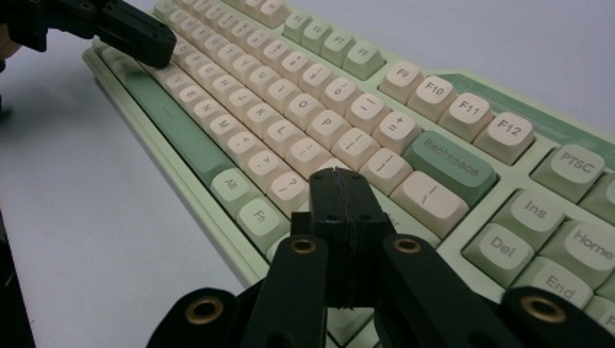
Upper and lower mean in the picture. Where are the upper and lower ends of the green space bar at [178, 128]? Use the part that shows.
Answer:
[130, 72] and [221, 177]
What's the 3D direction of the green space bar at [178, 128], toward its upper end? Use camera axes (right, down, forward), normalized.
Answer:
(-0.65, -0.57, 0.50)
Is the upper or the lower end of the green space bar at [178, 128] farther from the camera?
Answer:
Upper.
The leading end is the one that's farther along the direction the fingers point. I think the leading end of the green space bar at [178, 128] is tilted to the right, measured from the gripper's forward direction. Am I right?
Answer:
No.
